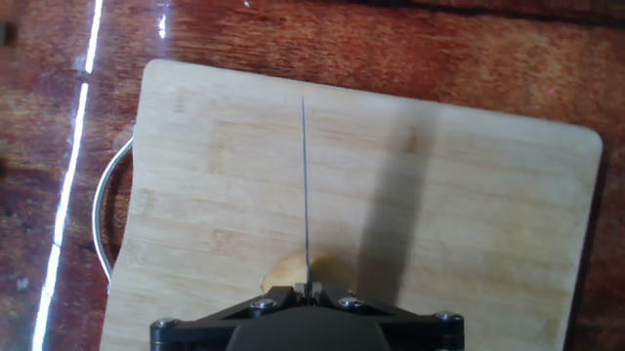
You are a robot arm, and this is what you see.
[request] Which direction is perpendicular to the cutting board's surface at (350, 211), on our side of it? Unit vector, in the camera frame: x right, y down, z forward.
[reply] [-0.06, 0.03, -1.00]
